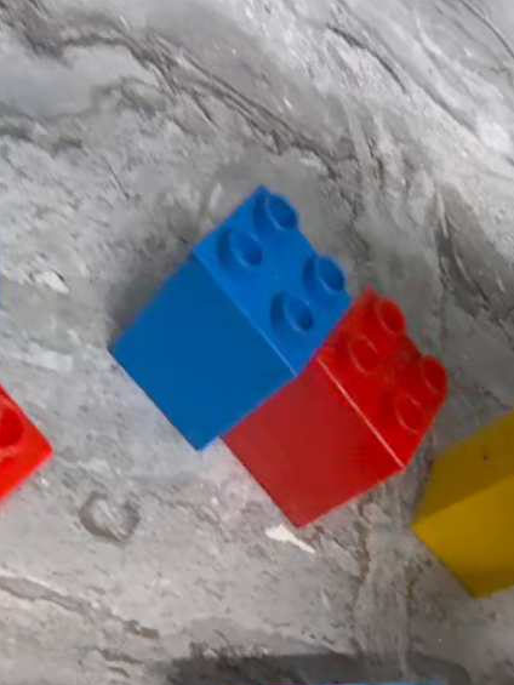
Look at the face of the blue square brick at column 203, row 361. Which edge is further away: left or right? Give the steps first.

Normal (right, down, forward): x=-0.46, y=0.47, z=-0.75
Result: left

